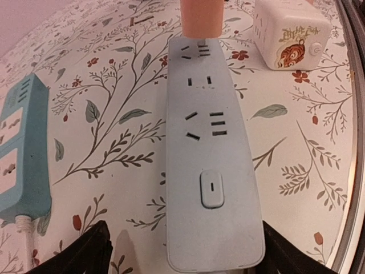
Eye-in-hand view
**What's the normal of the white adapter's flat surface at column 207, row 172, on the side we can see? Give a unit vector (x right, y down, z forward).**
x=-0.11, y=-0.52, z=-0.85

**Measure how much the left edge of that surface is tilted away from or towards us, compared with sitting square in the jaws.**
away by 6 degrees

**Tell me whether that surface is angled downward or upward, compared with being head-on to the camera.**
up

